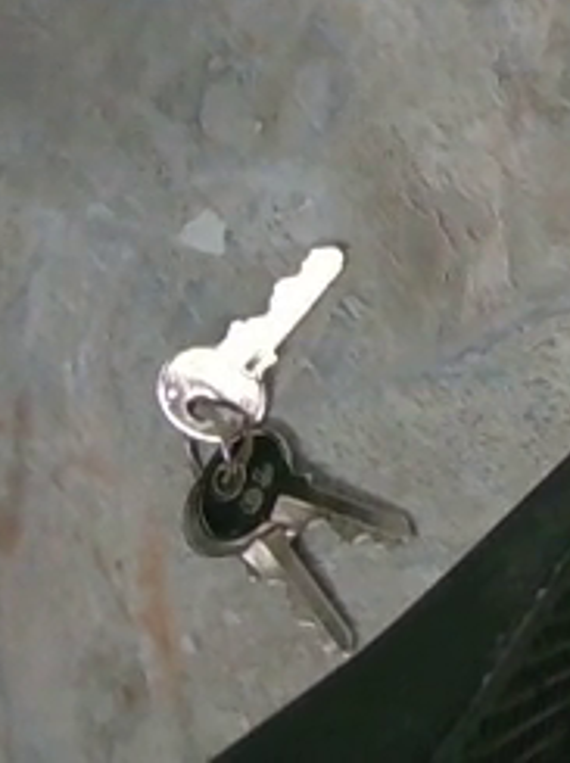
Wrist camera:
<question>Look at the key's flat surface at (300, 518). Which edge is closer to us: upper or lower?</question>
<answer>The upper edge</answer>
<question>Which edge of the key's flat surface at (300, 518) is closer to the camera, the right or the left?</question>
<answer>The right edge</answer>
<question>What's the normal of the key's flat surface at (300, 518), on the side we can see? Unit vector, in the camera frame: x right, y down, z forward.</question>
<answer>(-0.63, 0.12, -0.77)</answer>
